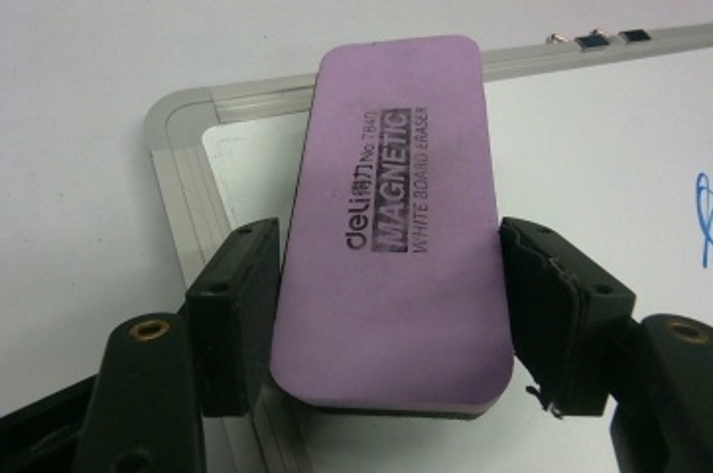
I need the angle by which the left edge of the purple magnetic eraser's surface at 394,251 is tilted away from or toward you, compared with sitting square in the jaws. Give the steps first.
Normal (right, down, forward): (-0.07, -0.49, -0.87)
Line between the fingertips: (1.00, 0.00, 0.02)
Result: away from me by 5 degrees
